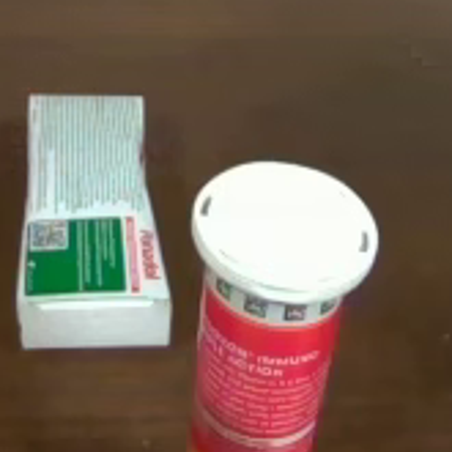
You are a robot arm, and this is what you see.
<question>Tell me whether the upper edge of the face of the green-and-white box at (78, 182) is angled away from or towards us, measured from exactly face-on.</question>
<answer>away from us</answer>
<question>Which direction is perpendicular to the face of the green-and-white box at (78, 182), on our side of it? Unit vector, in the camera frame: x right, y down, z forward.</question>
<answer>x=0.08, y=-0.74, z=-0.67</answer>
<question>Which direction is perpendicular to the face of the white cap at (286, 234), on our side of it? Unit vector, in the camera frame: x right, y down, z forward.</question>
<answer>x=0.11, y=-0.66, z=-0.75</answer>
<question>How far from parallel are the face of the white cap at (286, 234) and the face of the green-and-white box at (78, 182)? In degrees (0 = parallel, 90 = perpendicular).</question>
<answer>6°</answer>
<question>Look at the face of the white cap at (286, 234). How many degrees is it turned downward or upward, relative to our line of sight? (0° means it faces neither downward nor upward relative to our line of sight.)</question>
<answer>41° upward</answer>
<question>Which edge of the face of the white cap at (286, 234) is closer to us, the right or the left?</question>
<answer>the left edge</answer>
